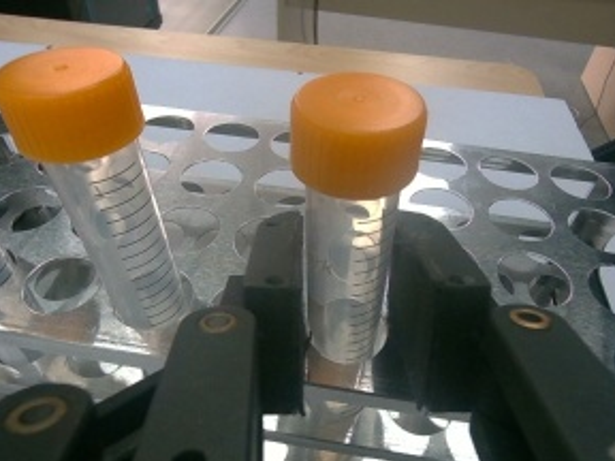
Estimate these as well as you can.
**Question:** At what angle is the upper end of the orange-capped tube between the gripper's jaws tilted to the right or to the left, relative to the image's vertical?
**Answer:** to the right by 3°

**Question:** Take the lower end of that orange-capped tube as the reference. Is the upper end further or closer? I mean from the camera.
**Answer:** closer

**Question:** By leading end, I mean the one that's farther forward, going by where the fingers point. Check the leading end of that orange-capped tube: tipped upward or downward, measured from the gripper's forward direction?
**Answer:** downward

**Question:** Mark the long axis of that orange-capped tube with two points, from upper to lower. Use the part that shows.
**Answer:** (359, 73) and (341, 372)

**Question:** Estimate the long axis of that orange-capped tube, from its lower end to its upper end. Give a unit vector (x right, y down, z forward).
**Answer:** (-0.02, -0.72, -0.70)

